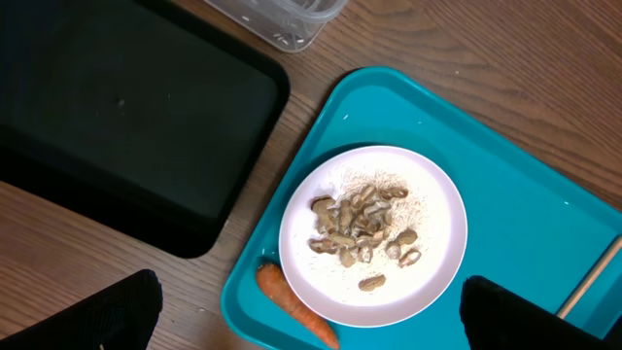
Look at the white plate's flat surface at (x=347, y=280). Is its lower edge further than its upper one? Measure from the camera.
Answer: yes
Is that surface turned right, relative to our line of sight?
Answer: yes
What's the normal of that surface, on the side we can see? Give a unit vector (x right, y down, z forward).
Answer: (0.09, 0.21, -0.97)
